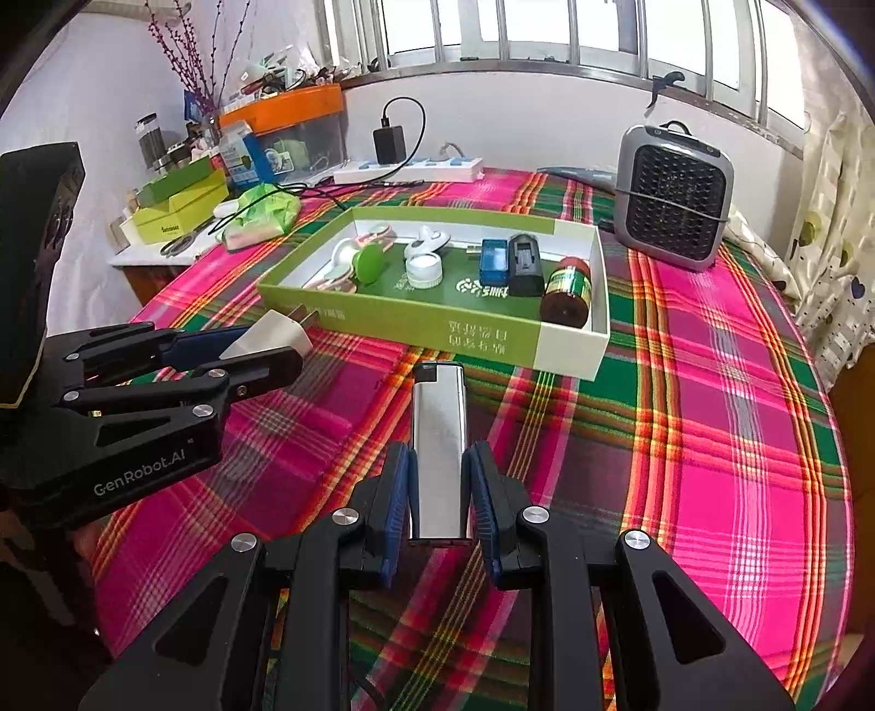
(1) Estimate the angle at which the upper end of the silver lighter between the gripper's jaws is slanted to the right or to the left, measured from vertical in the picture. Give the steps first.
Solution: Ends: upper <439, 361>; lower <440, 544>
Result: 0 deg
